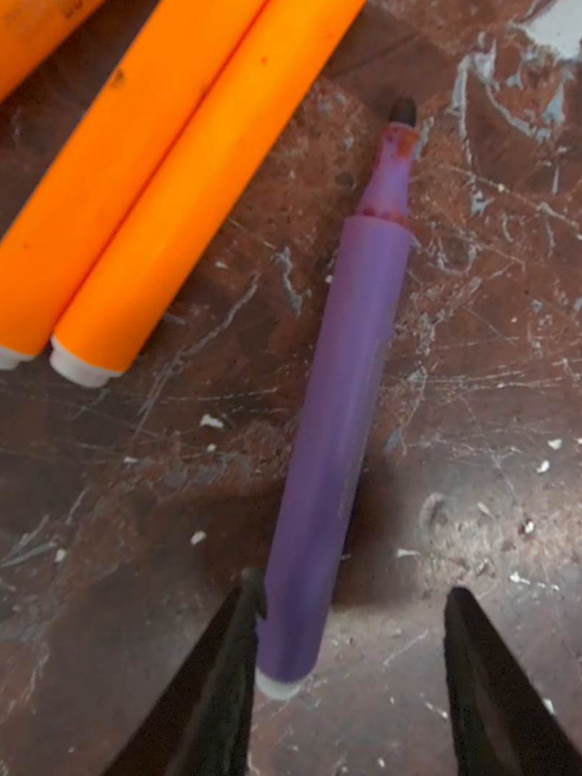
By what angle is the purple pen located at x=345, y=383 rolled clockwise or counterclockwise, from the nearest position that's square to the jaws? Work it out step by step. Ends: upper x=409, y=100; lower x=275, y=696
Axis, lower to upper (right, down, forward): (0.22, -0.96, -0.17)
Fingers: (0.09, -0.53, 0.84)
Result: 15 degrees clockwise
